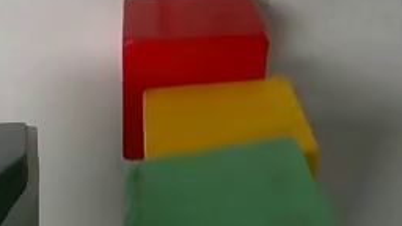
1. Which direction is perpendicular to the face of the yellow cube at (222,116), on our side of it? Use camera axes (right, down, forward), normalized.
x=0.00, y=-0.85, z=-0.52
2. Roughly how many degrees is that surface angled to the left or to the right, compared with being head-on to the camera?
2 degrees right
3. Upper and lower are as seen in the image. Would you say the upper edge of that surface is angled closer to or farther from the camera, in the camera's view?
Farther
